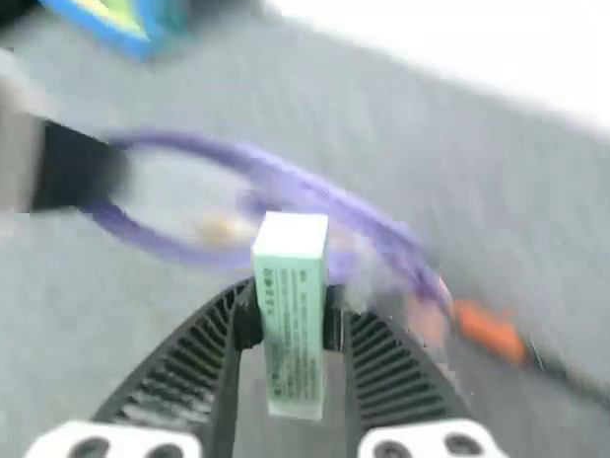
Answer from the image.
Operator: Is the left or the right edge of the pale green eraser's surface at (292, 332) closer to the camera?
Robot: The right edge
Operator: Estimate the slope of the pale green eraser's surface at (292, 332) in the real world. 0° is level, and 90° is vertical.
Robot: 63°
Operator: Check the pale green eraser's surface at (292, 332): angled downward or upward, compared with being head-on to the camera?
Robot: Downward
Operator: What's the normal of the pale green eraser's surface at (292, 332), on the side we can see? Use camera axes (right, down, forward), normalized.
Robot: [-0.12, 0.48, -0.87]
